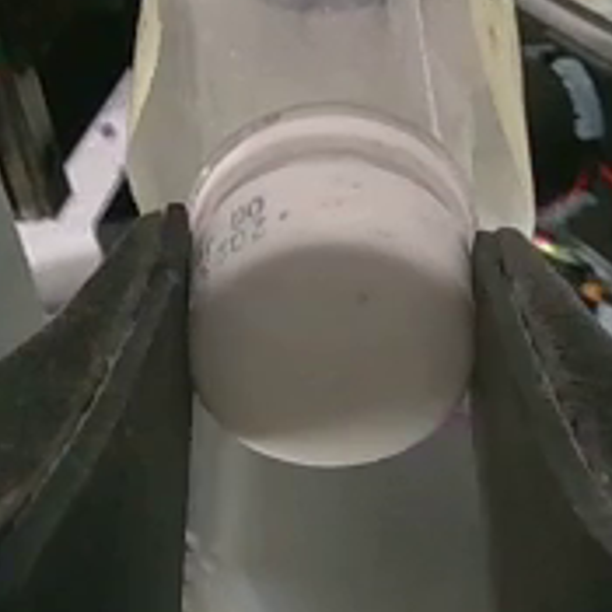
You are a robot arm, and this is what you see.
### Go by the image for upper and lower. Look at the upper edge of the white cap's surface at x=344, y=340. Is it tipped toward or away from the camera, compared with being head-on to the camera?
Toward

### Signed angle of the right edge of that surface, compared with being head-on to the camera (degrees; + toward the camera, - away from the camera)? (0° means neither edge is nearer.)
-1

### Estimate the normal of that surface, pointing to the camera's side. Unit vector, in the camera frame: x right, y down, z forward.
[0.00, 0.53, -0.85]

